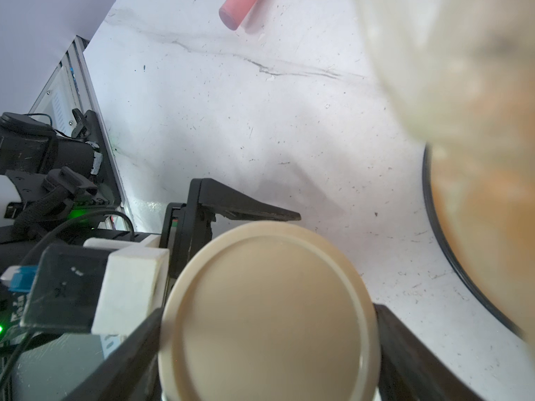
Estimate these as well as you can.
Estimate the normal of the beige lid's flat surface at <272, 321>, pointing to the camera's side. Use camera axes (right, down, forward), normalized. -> x=-0.06, y=-0.04, z=-1.00
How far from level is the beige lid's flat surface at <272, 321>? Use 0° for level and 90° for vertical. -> 24°.
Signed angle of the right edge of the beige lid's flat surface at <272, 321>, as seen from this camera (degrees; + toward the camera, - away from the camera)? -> 3
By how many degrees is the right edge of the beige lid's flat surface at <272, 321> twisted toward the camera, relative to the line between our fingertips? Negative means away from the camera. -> 3
